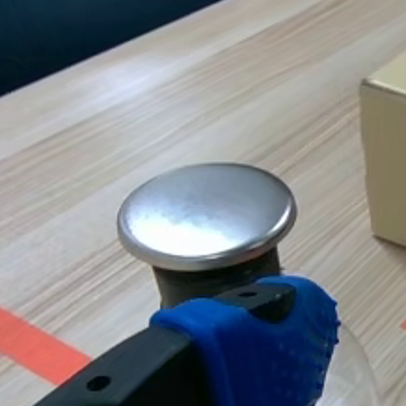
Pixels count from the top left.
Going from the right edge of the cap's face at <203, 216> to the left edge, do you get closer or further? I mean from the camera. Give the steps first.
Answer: Normal (right, down, forward): (-0.14, -0.79, -0.59)
Result: further
